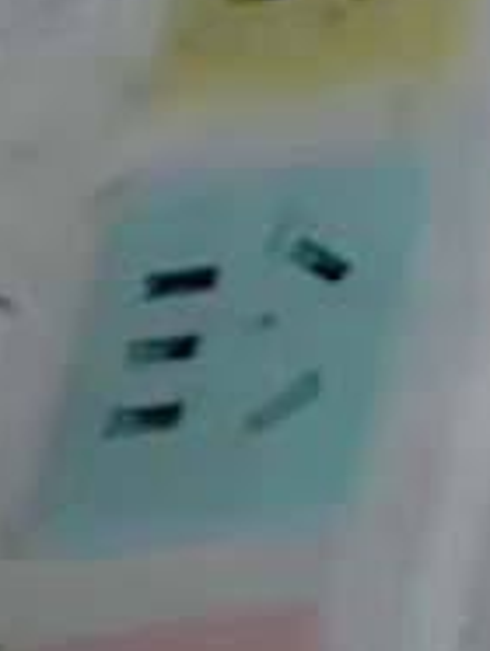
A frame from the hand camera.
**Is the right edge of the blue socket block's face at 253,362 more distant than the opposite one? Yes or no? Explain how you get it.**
Normal (right, down, forward): [-0.57, -0.20, -0.80]
Result: No.

